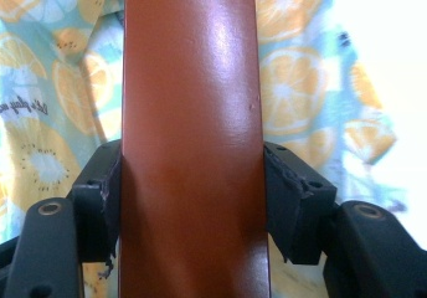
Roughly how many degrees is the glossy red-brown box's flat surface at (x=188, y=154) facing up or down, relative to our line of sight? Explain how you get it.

Normal (right, down, forward): x=0.18, y=-0.17, z=-0.97
Result: Up by 8 deg.

